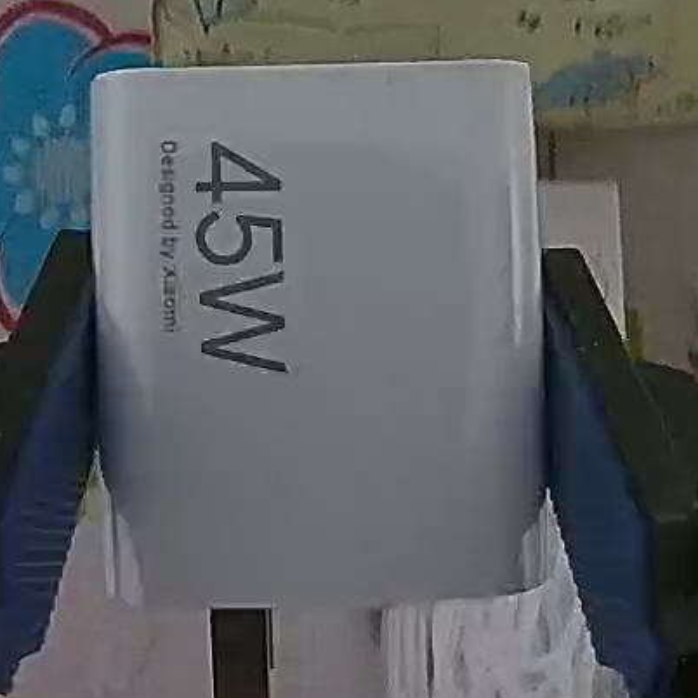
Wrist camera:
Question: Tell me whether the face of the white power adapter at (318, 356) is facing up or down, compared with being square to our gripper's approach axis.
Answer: up

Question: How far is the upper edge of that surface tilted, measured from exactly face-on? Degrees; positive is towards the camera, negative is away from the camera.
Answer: 4

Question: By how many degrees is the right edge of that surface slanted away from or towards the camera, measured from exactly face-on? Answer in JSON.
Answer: {"direction": "towards", "degrees": 2}

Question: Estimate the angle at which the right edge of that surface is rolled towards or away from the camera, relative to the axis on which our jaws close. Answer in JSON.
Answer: {"direction": "towards", "degrees": 3}

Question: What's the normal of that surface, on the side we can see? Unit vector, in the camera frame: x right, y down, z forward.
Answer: (-0.01, 0.06, -1.00)

